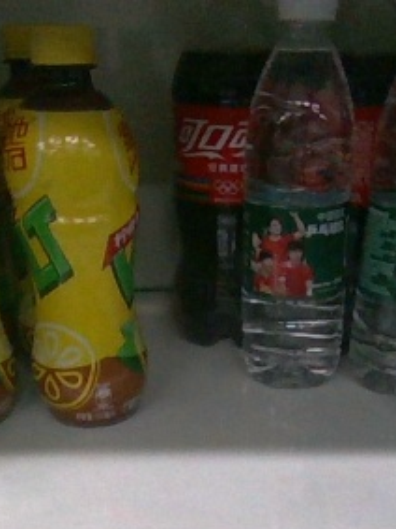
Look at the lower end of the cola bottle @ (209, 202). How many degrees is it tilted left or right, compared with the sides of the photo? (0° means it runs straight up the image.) 1° left.
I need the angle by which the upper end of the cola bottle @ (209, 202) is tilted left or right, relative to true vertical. 1° right.
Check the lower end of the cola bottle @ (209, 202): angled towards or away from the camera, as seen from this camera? Away.
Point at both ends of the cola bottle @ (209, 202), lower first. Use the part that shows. (207, 345) and (212, 41)
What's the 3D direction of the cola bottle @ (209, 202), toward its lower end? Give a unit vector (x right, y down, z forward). x=-0.01, y=0.95, z=0.31
